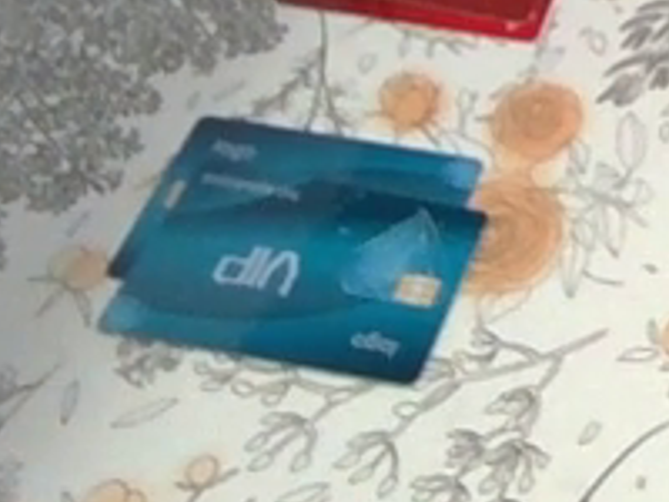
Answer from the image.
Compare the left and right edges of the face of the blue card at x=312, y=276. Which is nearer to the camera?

the right edge

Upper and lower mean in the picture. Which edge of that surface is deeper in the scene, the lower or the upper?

the upper edge

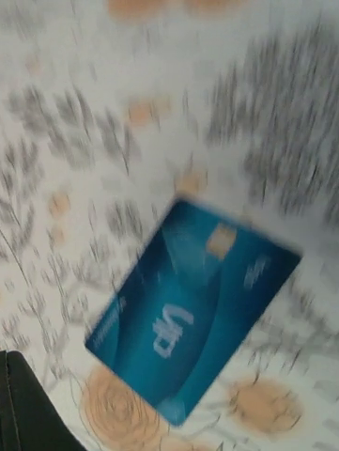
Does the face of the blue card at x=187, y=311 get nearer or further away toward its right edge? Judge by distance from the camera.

nearer

